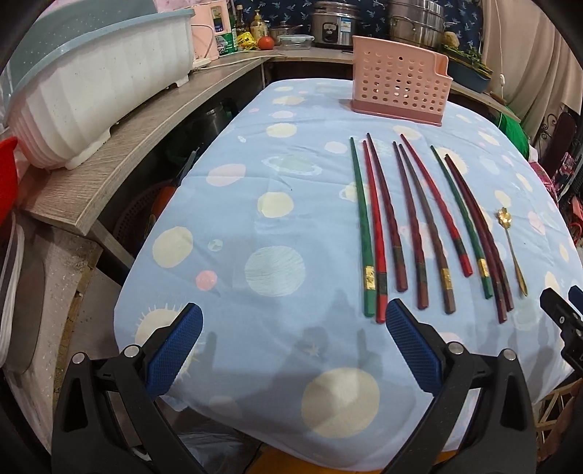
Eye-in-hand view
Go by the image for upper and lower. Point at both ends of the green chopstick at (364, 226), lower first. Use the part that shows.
(370, 317) and (350, 137)
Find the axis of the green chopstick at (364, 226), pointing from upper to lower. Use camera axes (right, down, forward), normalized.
[-0.12, 0.80, -0.59]
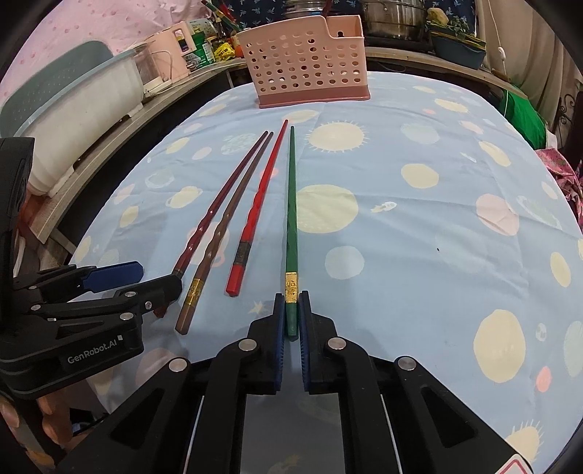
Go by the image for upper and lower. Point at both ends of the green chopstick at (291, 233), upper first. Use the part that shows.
(292, 126) and (291, 340)
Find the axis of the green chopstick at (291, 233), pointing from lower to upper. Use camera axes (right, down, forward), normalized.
[0.00, -0.78, 0.62]
